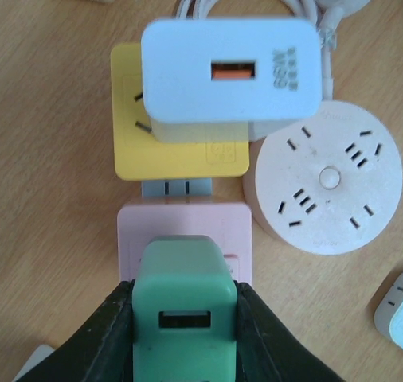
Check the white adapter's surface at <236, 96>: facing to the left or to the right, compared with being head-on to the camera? to the right
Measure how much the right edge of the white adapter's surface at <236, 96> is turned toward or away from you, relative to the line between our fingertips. 4° away from me
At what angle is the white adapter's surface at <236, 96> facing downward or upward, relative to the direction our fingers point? 24° upward
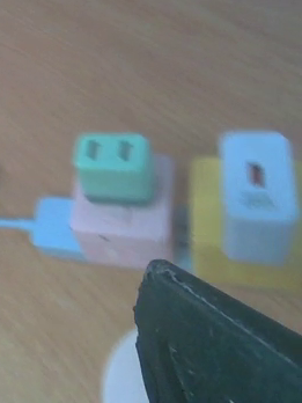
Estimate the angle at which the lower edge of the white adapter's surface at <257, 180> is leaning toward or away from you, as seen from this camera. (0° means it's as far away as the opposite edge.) 31° toward me
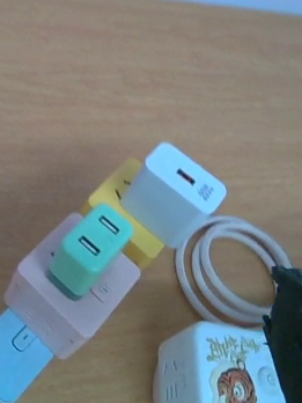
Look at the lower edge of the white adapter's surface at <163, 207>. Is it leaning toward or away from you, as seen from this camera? away from me
